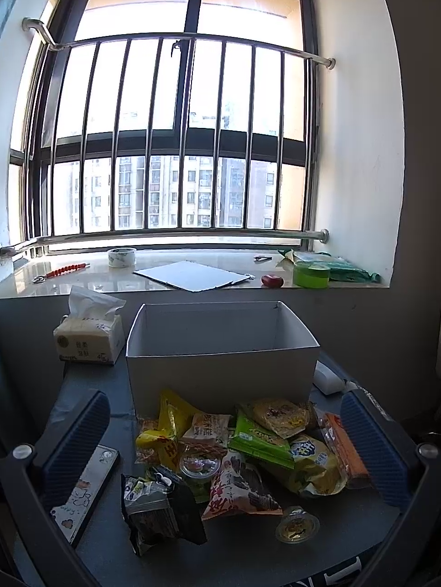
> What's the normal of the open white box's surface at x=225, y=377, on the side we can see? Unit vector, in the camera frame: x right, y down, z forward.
(0.15, 0.29, -0.94)
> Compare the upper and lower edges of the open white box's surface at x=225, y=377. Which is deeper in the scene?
lower
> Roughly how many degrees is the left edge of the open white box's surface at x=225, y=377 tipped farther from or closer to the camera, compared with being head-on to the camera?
12° closer
